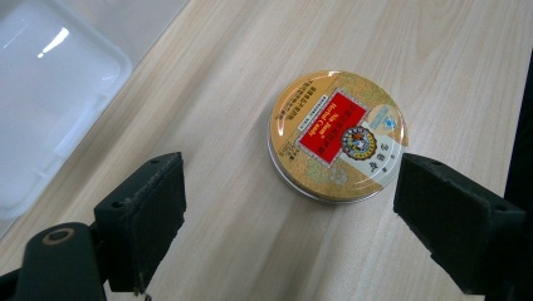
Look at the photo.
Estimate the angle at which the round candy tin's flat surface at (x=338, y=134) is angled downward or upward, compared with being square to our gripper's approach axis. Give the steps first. Normal (right, down, forward): (0.05, -0.33, -0.94)
Fingers: (0.00, -0.32, 0.95)
Result: Up by 38°.
